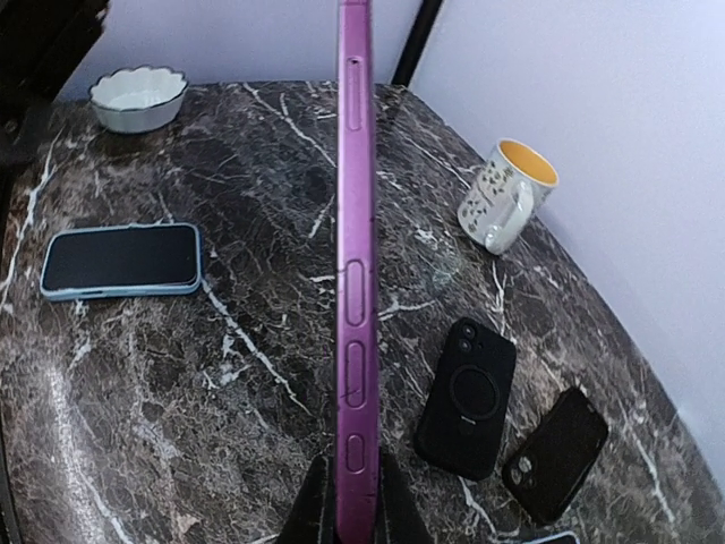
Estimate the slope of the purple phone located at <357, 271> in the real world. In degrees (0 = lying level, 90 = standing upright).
30°.
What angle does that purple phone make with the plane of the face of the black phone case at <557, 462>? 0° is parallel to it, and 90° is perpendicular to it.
30°.
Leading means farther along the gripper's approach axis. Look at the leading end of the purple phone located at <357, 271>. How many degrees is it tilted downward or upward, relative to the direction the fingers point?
Up by 56°.
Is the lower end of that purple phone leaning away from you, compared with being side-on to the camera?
No.
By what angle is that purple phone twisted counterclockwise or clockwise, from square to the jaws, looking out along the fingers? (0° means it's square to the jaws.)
CW by 1°.
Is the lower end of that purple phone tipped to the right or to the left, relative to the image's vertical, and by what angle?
0°.
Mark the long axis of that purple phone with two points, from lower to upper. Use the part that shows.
<356, 543> and <356, 0>
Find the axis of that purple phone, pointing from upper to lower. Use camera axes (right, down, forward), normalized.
[0.00, 0.99, -0.15]
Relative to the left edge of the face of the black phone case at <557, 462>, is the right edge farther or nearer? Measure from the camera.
Farther.
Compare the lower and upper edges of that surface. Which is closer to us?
Lower.
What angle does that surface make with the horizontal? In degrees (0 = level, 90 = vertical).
1°.
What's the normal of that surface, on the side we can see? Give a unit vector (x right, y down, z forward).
[0.28, -0.62, -0.73]
